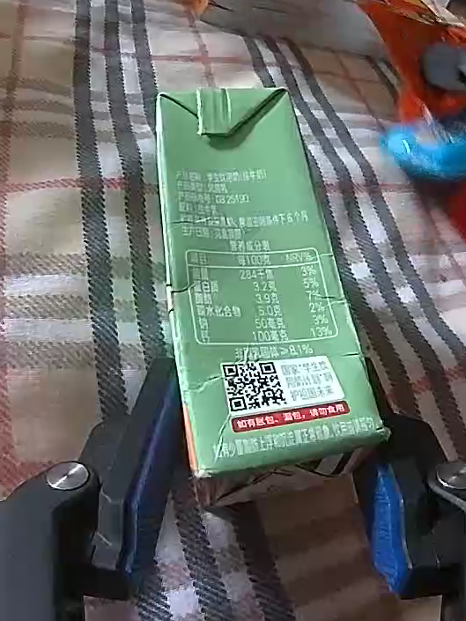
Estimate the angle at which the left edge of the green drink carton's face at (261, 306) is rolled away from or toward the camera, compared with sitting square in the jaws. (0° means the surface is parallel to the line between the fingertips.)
5° toward.
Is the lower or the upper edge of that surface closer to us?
Lower.
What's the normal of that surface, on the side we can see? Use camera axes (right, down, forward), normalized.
[0.05, -0.53, -0.84]
